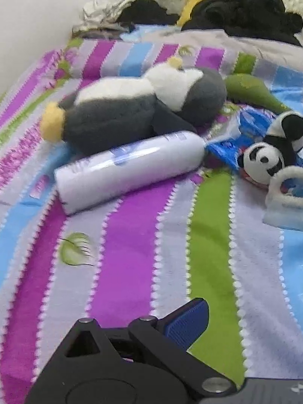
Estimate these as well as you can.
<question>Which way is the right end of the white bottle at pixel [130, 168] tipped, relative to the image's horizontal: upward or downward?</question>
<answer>upward</answer>
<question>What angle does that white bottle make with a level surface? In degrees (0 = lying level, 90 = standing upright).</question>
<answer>3°</answer>
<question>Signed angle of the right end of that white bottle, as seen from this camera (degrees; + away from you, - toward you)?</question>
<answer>15</answer>
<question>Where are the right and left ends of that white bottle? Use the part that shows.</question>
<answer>[206, 145] and [58, 197]</answer>
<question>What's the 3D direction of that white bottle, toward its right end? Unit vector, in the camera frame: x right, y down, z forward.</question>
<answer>x=0.90, y=-0.34, z=0.27</answer>
